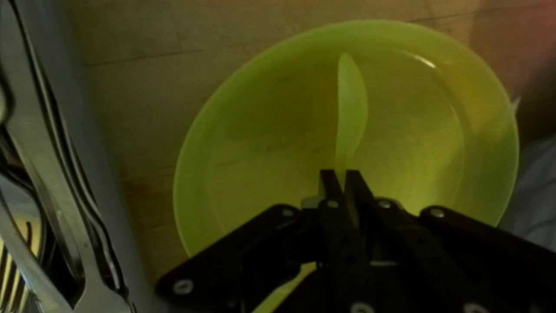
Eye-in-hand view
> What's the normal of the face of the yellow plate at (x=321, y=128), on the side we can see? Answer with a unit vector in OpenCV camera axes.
x=0.10, y=0.44, z=-0.89
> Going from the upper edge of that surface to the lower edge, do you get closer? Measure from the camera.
Nope
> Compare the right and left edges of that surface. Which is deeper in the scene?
Right
